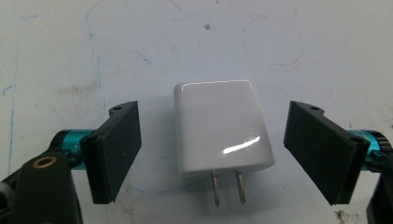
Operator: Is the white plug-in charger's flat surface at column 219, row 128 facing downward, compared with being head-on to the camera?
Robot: no
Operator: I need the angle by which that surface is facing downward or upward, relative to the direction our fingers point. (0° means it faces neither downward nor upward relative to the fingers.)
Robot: 42° upward
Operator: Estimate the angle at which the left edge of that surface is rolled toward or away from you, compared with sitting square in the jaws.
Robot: 1° toward me
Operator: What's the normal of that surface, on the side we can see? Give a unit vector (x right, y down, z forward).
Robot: (0.02, -0.42, -0.91)
